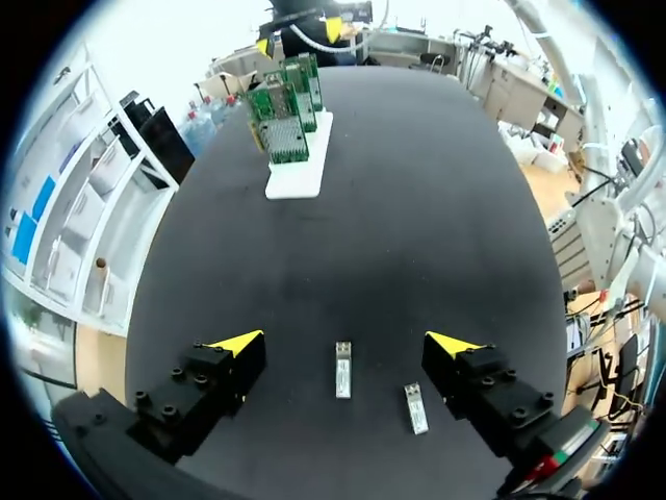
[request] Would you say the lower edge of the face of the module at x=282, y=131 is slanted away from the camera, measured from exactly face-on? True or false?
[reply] True
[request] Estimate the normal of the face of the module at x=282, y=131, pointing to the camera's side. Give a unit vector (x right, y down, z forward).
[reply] (-0.03, 0.89, -0.45)
